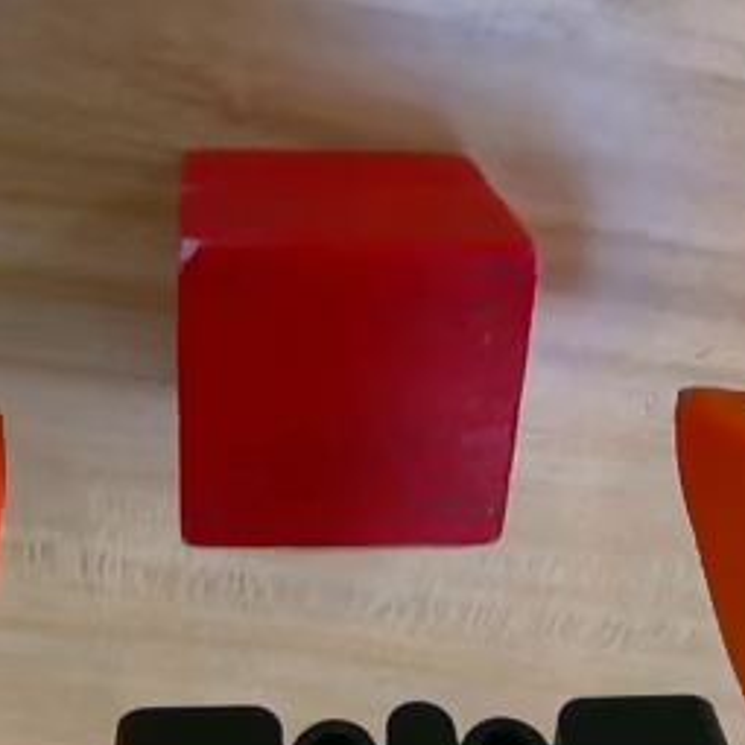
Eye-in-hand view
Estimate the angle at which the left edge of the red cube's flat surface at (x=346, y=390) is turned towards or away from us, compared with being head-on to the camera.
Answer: 6 degrees towards
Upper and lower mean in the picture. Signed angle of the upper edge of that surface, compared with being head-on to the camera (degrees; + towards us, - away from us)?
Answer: 28
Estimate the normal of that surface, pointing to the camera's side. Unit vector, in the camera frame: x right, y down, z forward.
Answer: x=0.12, y=0.45, z=-0.89
